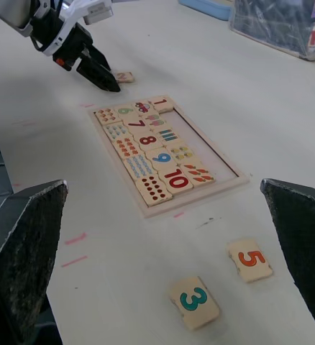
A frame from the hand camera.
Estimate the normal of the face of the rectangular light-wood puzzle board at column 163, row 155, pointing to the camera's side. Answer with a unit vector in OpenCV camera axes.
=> [0.08, -0.71, -0.70]
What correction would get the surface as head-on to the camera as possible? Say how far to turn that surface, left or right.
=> turn it left by 8°
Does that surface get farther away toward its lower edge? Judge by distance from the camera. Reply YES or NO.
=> NO
